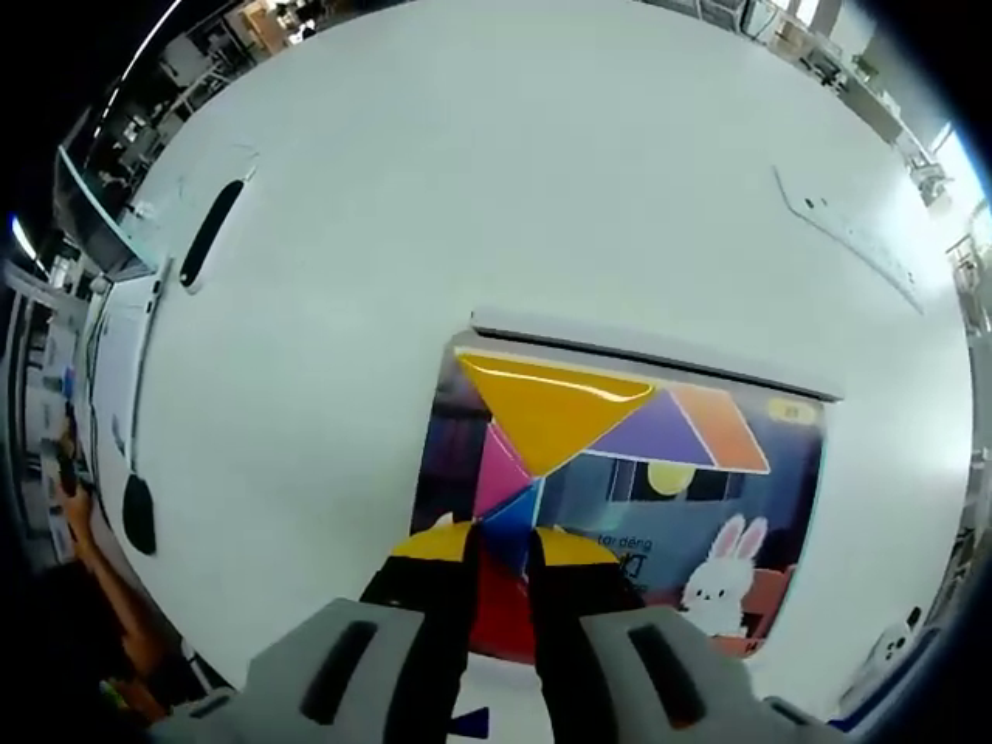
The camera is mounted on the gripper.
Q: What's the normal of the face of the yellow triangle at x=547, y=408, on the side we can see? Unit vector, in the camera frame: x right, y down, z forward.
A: [-0.16, -0.19, -0.97]
